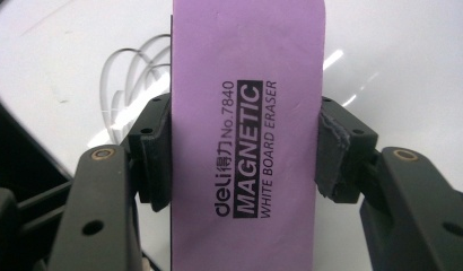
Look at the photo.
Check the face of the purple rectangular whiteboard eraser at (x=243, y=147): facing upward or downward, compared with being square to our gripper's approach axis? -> up
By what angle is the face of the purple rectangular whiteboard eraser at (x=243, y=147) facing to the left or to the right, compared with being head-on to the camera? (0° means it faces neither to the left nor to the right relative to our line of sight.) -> 8 degrees right
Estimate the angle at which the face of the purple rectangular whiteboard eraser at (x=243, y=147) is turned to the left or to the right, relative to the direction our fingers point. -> 3 degrees right
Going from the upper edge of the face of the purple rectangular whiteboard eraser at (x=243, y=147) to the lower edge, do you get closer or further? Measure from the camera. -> further
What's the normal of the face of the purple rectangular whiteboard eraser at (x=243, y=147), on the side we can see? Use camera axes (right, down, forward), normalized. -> (0.09, 0.13, -0.99)
